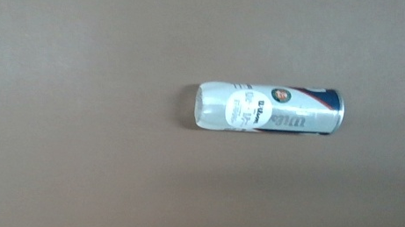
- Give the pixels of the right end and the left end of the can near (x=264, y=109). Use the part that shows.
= (x=343, y=114) and (x=195, y=104)
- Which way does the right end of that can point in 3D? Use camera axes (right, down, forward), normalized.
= x=0.98, y=0.08, z=0.18
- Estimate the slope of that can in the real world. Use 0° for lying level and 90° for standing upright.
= 1 degree.
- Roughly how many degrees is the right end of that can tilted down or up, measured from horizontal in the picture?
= 4 degrees down.
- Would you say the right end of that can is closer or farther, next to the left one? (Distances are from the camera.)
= Farther.
